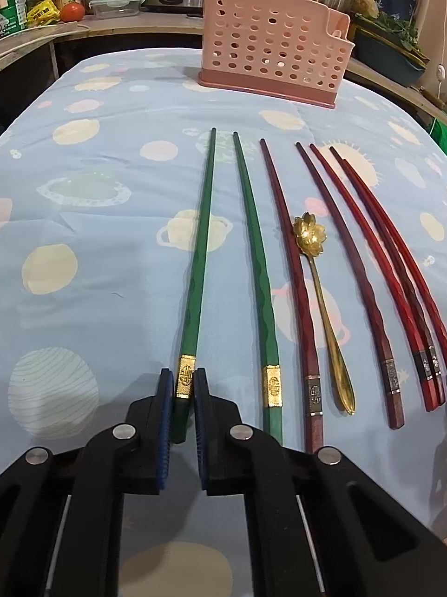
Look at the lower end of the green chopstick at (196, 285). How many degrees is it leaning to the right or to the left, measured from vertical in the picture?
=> Left by 7 deg.
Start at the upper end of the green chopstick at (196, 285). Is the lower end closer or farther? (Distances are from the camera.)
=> Closer.
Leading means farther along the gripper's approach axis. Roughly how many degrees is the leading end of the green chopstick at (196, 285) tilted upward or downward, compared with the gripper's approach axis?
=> Up by 48 deg.
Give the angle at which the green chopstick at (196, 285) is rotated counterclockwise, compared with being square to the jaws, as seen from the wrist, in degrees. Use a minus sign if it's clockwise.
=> -9
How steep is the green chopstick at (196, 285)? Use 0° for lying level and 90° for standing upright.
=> 0 deg.
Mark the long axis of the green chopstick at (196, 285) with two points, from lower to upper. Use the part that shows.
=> (176, 443) and (213, 128)
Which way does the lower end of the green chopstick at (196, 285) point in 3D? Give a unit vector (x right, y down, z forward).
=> x=-0.06, y=0.88, z=-0.47
